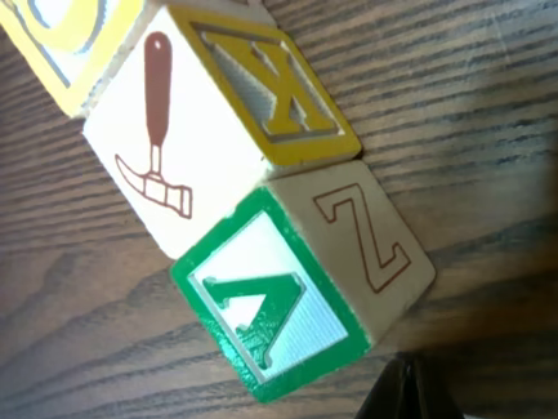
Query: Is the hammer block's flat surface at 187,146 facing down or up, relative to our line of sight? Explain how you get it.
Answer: Normal (right, down, forward): (-0.61, 0.24, -0.75)
Result: down
